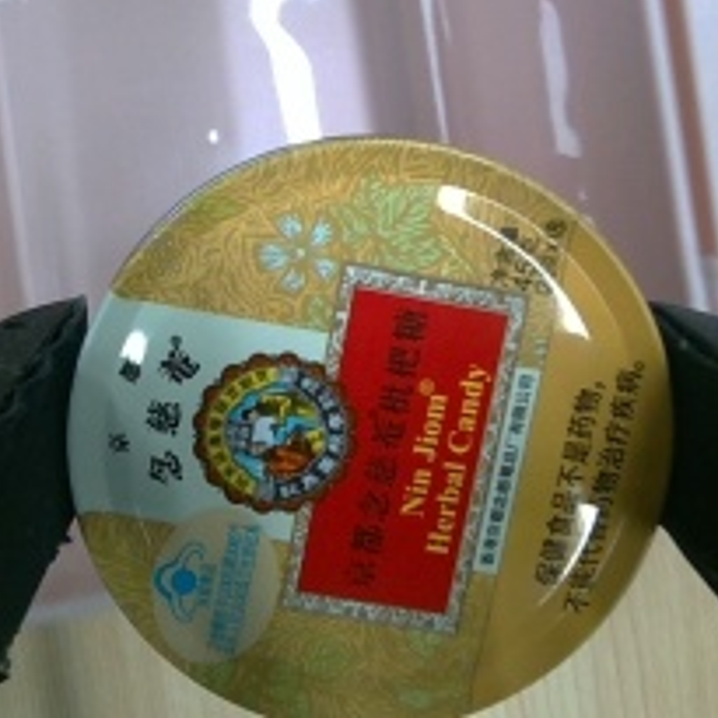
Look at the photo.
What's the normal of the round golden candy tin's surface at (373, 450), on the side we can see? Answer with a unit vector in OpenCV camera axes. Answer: x=0.09, y=0.18, z=-0.98
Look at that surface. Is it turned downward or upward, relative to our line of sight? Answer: down
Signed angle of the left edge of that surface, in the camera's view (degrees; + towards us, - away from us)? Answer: 6
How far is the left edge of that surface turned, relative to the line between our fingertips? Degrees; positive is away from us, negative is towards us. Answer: 0
